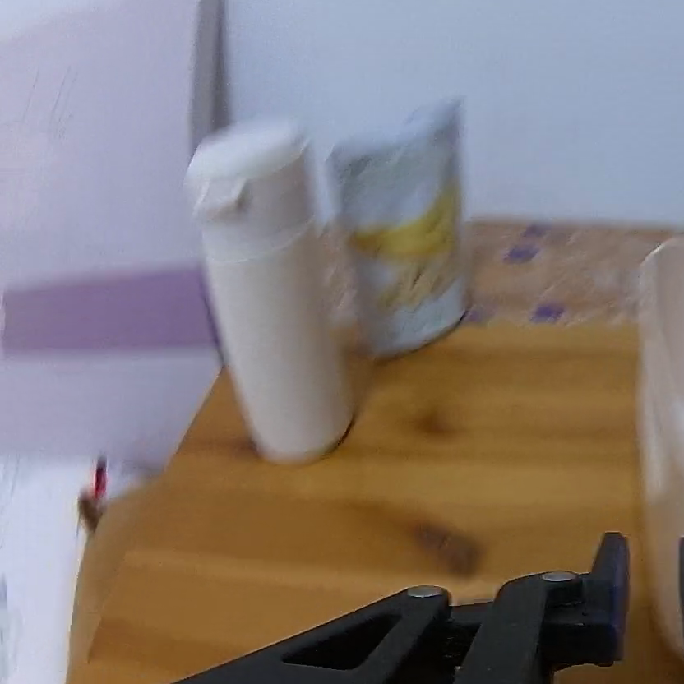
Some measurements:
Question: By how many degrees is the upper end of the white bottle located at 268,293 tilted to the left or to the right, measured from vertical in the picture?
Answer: 9 degrees to the left.

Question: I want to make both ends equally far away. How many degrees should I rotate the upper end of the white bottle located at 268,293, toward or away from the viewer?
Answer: Turn it 30 degrees away from the viewer.

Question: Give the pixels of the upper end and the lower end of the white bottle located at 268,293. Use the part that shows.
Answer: 251,122 and 304,462

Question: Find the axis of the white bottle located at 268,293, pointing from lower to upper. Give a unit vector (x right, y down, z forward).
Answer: [-0.12, -0.83, -0.55]

